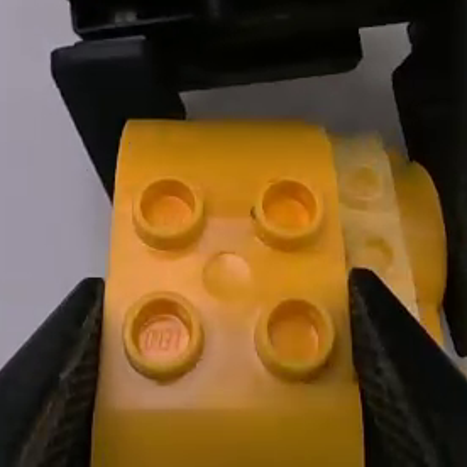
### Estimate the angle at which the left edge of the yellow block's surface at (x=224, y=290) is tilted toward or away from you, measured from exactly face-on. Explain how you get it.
Normal (right, down, forward): [0.04, -0.38, -0.92]
Result: toward by 2°

